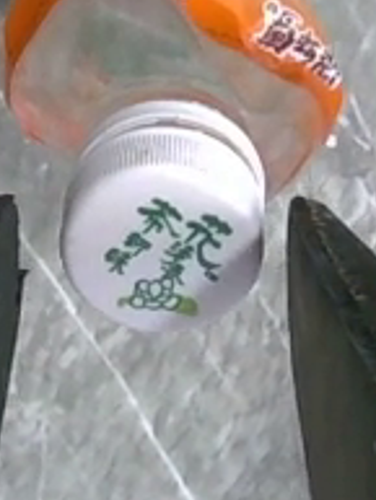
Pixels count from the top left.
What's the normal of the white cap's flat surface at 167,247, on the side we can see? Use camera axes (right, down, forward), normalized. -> x=0.04, y=0.53, z=-0.85
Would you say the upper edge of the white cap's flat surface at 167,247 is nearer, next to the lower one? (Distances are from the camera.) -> Yes
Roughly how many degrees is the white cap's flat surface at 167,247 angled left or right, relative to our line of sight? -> Right by 1°
